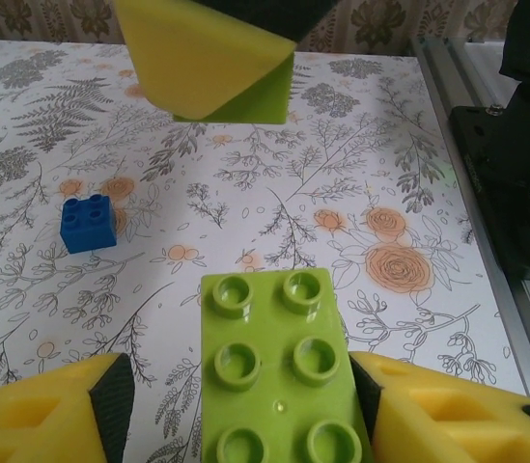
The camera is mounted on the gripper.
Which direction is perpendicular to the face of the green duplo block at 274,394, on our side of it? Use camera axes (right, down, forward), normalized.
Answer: x=0.05, y=-0.63, z=-0.78
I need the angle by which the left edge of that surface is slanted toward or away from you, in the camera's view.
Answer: Toward me by 4 degrees
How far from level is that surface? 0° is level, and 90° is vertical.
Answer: 6 degrees
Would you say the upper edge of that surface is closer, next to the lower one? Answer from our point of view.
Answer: No
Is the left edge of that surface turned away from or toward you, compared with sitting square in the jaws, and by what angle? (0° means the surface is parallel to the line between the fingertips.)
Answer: Away from me by 1 degree
